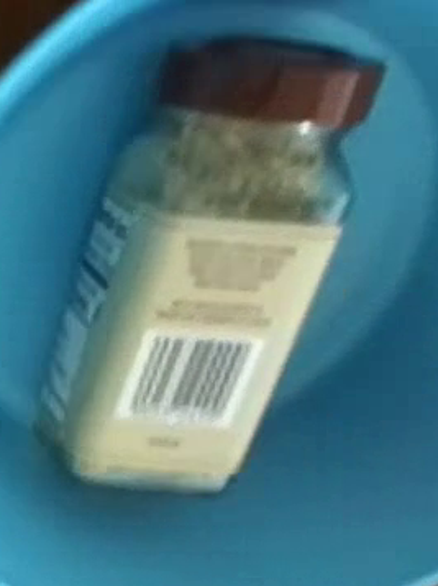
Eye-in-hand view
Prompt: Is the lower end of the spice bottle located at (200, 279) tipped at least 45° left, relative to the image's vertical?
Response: no

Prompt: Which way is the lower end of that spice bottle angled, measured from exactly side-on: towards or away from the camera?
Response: away

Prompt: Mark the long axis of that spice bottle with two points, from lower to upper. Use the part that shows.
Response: (124, 489) and (287, 42)

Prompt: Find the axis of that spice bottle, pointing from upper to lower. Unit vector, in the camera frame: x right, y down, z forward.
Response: [-0.25, 0.95, 0.17]

